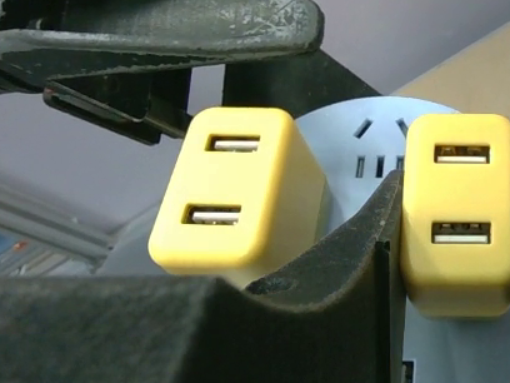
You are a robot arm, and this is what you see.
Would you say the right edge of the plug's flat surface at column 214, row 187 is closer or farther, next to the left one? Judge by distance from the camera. Closer.
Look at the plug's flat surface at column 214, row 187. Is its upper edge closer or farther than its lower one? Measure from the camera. Farther.
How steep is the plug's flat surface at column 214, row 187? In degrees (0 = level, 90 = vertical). 33°.
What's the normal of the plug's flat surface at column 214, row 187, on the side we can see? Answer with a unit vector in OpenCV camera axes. [-0.29, -0.39, -0.87]
